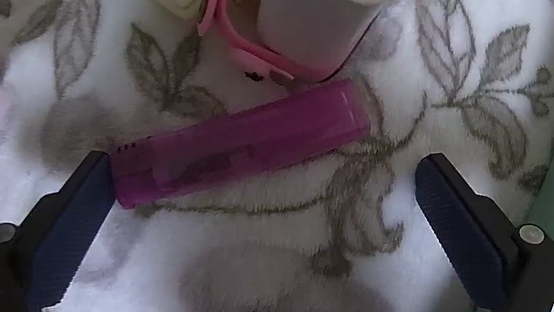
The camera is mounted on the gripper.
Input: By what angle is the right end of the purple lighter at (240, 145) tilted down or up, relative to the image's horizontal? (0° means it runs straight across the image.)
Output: 18 degrees up.
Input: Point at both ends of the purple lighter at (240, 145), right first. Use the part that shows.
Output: (366, 101) and (111, 182)
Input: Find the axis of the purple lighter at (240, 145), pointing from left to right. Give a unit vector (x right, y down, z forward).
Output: (0.95, -0.32, 0.05)
